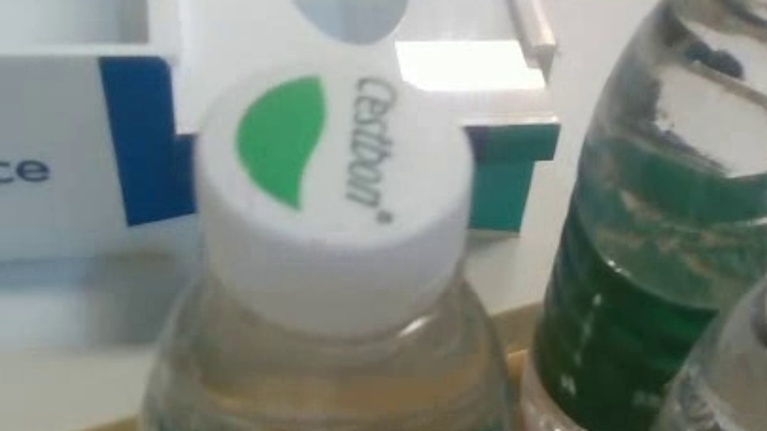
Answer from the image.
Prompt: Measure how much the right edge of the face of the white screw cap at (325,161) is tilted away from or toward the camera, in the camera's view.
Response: 5 deg away from the camera.

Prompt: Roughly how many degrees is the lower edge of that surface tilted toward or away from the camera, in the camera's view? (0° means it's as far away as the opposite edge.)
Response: 44 deg toward the camera.

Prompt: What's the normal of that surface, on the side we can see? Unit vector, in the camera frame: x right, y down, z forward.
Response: [0.10, -0.66, -0.75]

